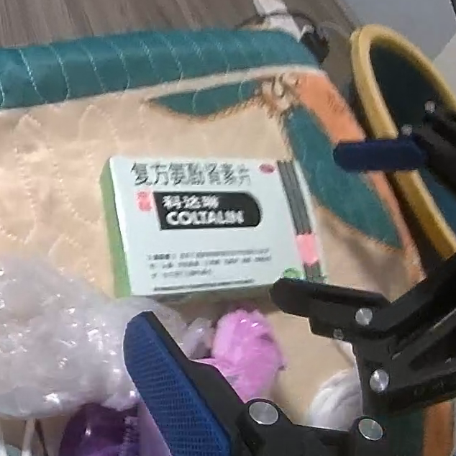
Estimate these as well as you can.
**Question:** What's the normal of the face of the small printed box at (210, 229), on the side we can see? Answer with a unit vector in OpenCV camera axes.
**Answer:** x=0.53, y=-0.39, z=-0.76

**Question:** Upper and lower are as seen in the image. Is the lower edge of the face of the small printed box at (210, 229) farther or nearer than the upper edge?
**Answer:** nearer

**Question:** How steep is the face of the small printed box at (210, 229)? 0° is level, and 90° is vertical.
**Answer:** 0 deg

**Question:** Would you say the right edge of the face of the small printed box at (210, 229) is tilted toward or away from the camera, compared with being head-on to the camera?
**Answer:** away

